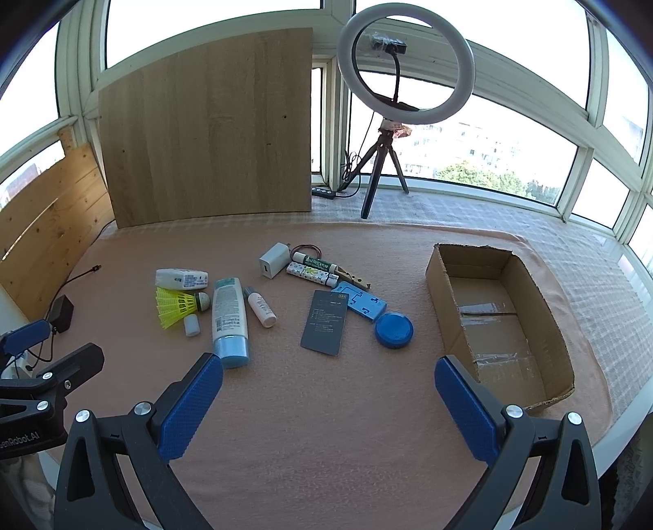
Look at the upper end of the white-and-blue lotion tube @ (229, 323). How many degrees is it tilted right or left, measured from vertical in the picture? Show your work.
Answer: Ends: upper (226, 277); lower (234, 368)
Result: left by 5°
